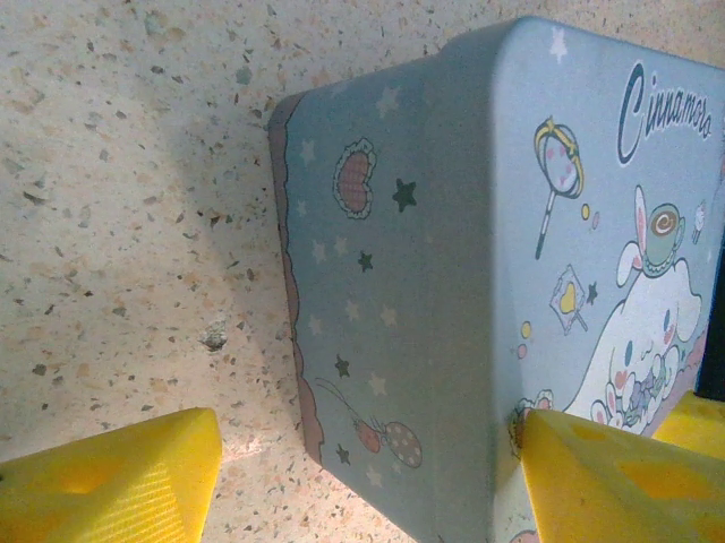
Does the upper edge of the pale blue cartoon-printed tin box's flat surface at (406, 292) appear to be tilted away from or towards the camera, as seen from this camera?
Towards the camera.
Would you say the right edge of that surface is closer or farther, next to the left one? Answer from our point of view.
Closer.
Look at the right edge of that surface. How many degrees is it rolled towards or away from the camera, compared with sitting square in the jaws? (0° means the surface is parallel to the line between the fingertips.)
49° towards the camera.
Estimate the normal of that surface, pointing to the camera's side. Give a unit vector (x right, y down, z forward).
[-0.77, 0.21, -0.60]
